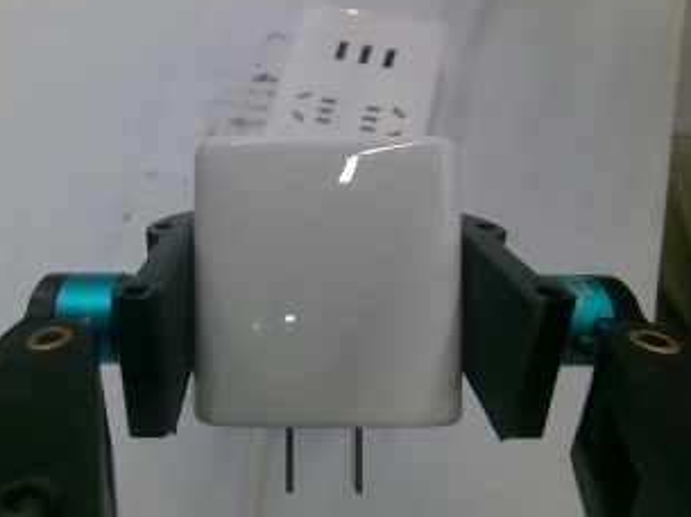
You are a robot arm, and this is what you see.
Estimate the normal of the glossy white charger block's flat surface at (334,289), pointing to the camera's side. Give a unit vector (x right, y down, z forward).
x=0.11, y=0.01, z=-0.99
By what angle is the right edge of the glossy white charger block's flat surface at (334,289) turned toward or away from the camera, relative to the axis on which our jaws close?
2 degrees toward
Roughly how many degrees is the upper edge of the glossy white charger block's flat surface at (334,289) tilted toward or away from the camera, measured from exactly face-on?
4 degrees toward
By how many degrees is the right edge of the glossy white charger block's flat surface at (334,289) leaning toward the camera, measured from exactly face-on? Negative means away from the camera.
-5
